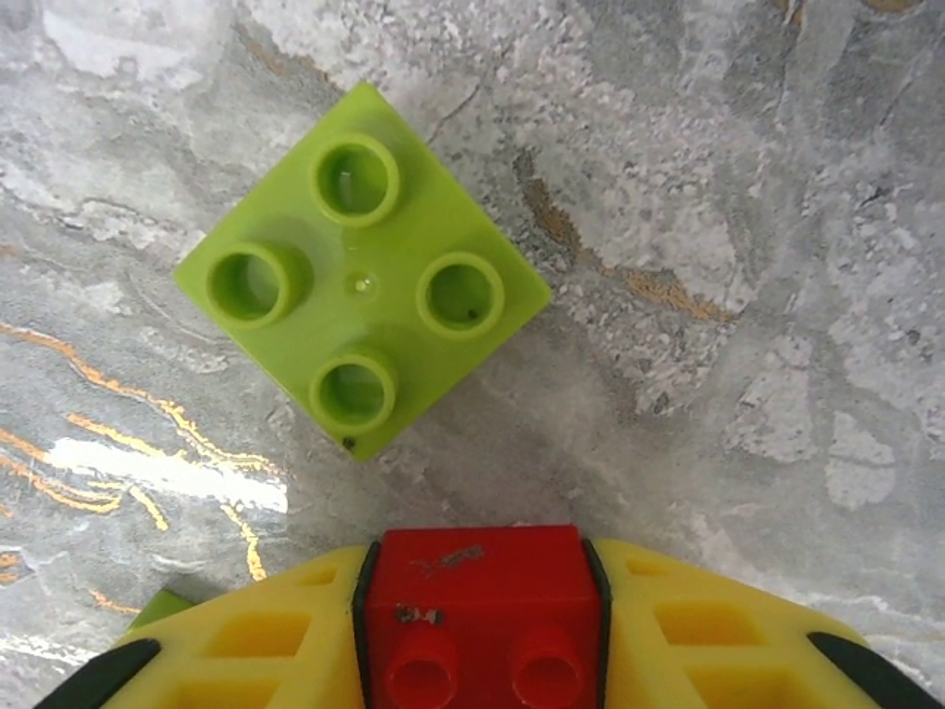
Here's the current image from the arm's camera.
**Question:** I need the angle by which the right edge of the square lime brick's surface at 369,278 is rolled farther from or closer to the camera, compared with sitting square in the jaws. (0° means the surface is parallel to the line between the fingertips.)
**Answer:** closer by 2 deg

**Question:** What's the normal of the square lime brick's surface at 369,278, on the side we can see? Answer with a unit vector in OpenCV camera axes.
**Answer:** x=-0.04, y=0.19, z=-0.98

